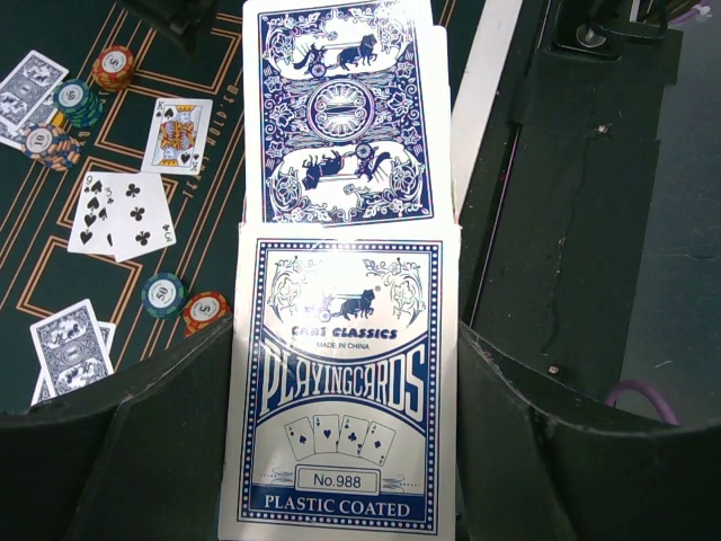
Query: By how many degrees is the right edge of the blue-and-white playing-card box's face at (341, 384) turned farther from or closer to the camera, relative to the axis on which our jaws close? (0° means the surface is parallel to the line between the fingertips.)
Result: 5° closer to the camera.
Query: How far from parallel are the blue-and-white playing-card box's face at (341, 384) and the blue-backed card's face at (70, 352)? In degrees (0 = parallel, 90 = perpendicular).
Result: 3°.
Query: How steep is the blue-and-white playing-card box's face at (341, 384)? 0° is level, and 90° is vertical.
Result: 3°.
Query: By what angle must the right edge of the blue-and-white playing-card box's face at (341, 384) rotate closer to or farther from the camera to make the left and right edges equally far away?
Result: Turn it 7° farther from the camera.
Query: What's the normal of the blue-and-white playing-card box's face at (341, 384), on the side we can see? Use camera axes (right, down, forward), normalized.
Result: (-0.09, -0.21, -0.97)
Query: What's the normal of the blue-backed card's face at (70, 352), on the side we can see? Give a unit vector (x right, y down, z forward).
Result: (-0.05, -0.24, -0.97)
